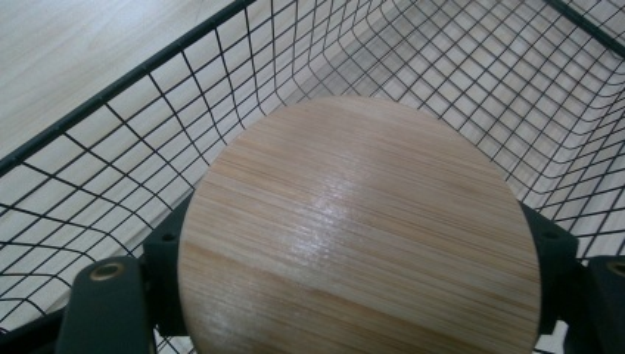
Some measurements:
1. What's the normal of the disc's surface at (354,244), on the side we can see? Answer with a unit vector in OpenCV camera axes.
x=0.01, y=-0.38, z=-0.93
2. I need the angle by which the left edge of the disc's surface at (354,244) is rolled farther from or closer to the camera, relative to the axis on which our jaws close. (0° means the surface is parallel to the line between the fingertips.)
1 deg closer to the camera.
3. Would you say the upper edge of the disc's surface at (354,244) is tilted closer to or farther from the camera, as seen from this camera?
Farther from the camera.
